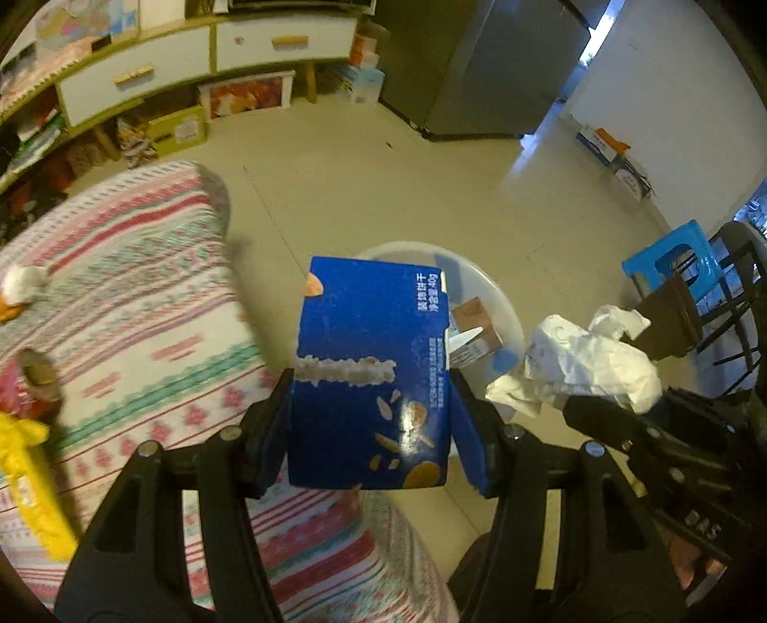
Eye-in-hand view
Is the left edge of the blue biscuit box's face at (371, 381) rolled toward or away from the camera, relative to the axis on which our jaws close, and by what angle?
toward the camera by 3 degrees

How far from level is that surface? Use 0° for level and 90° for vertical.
12 degrees

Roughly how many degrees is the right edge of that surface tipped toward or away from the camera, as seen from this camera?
away from the camera by 5 degrees

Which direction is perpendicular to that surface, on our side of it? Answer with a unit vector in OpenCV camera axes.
[0.12, -0.32, -0.94]

